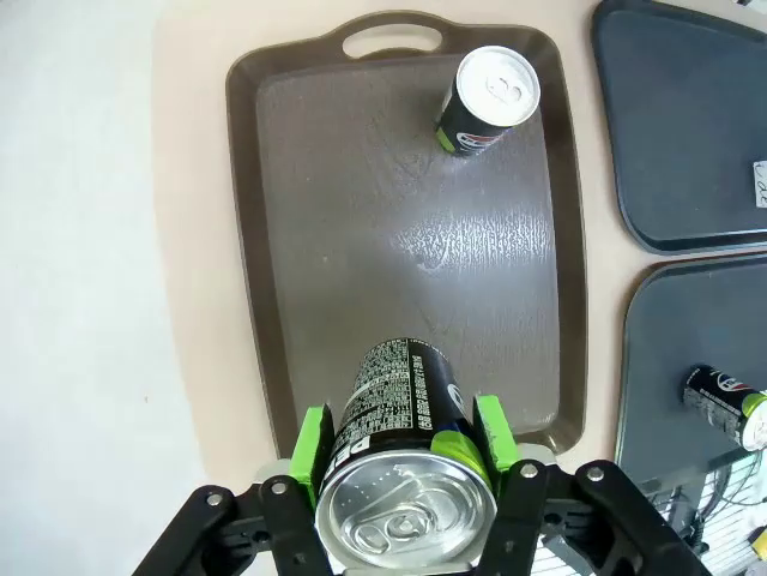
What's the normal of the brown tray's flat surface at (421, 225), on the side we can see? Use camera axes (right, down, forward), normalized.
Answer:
(-0.01, 0.15, -0.99)
